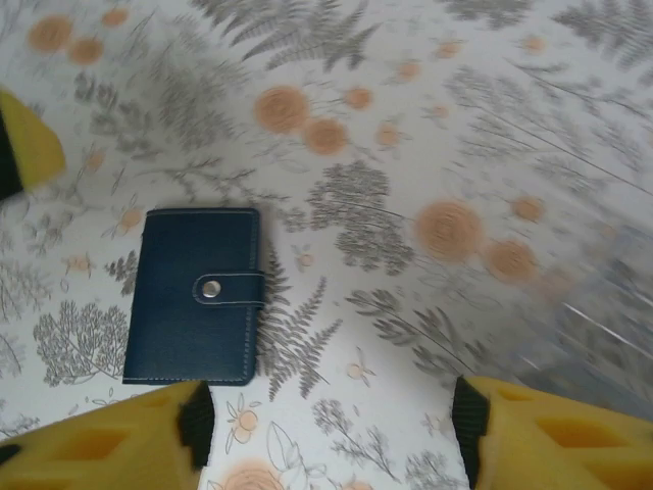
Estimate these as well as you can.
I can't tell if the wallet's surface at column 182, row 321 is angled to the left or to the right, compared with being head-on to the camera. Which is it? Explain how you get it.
Normal (right, down, forward): [-0.09, -0.28, -0.96]
Result: left
